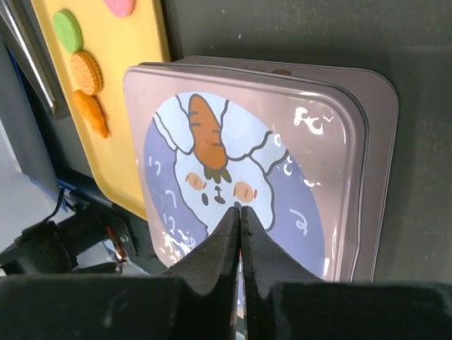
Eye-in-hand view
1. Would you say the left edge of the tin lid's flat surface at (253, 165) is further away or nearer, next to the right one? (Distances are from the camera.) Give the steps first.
Normal (right, down, forward): [-0.68, 0.38, -0.62]
Result: further away
